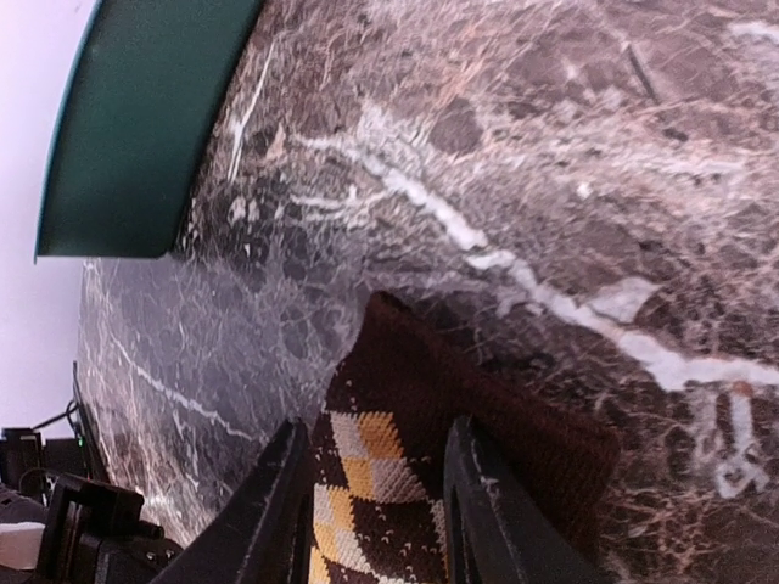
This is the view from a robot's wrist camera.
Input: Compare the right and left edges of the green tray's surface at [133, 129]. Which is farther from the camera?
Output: the right edge
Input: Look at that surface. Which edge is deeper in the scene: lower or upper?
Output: the lower edge
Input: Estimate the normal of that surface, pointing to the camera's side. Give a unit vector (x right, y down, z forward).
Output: x=0.71, y=0.49, z=-0.50
